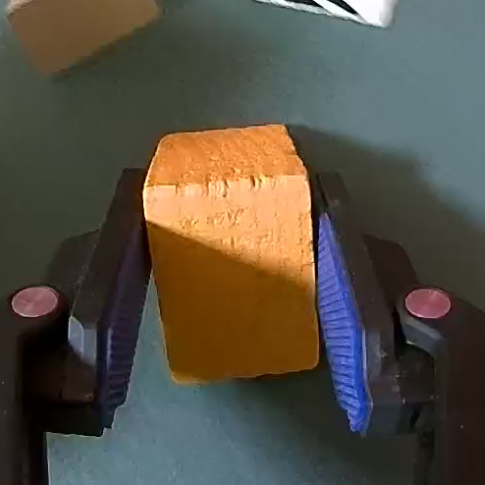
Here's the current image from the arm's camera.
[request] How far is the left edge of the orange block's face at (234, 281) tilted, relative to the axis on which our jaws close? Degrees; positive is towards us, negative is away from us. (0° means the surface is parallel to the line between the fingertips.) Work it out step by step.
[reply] Normal (right, down, forward): [0.01, 0.40, -0.92]
Line between the fingertips: [1.00, 0.00, 0.03]
Result: -1
